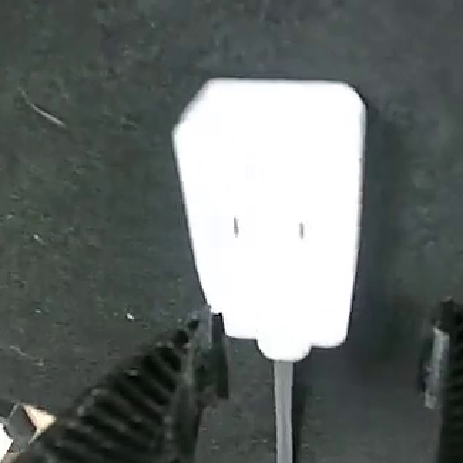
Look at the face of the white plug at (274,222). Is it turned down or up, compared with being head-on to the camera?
down
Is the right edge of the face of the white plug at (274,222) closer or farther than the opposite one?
closer
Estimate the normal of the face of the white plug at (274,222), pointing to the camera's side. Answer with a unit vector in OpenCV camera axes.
(-0.21, 0.58, -0.79)
